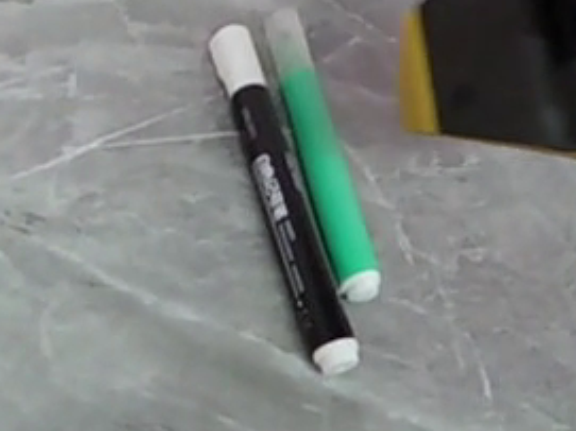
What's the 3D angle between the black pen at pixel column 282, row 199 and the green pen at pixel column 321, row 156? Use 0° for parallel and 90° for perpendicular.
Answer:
3 degrees
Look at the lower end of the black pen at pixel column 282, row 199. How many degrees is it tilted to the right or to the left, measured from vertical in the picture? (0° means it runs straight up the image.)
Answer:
To the right by 18 degrees
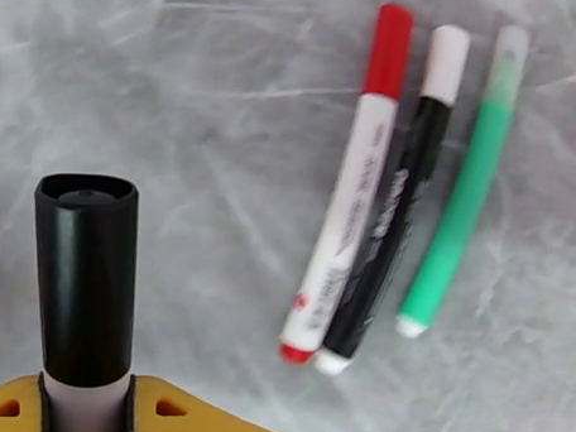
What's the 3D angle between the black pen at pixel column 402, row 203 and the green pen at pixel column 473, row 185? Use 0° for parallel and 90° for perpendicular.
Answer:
2 degrees
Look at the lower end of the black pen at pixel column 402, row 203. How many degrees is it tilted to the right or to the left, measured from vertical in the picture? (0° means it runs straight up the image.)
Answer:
To the left by 22 degrees
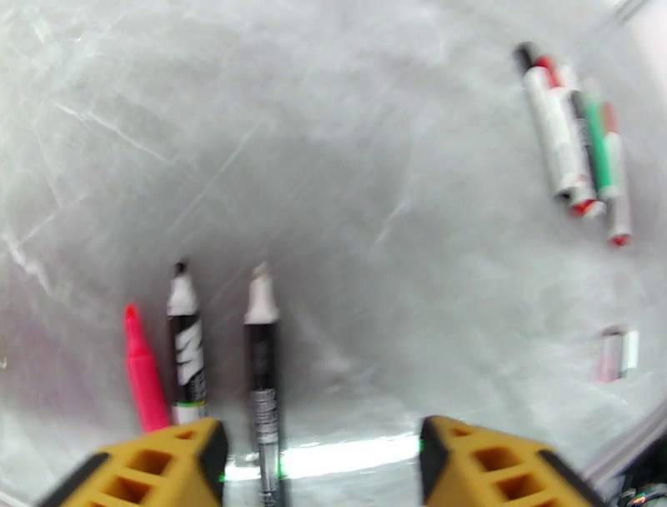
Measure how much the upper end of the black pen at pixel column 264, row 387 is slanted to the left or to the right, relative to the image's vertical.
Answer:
To the left by 3 degrees
